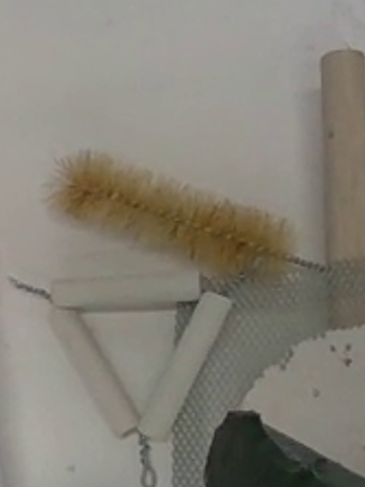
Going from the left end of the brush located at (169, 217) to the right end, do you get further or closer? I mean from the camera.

Closer.

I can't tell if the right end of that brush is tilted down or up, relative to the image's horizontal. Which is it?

Down.

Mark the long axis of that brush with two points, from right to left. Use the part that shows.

(287, 263) and (55, 172)

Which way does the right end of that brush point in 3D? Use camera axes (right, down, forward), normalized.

x=0.87, y=0.37, z=-0.32

